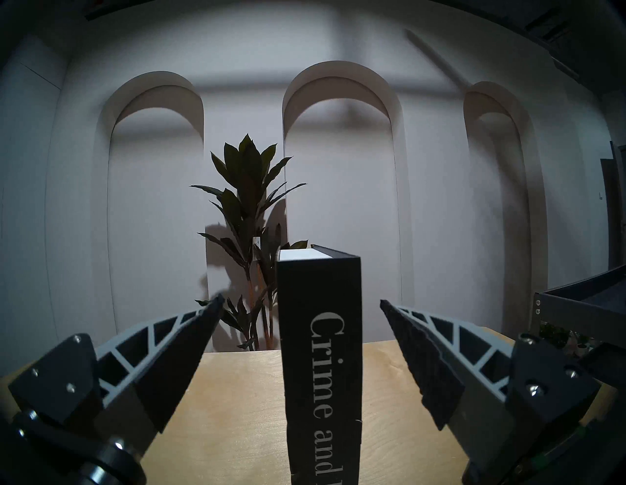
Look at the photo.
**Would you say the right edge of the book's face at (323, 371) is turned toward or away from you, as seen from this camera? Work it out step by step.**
Normal (right, down, forward): x=0.16, y=0.01, z=-0.99
Result: Away from me

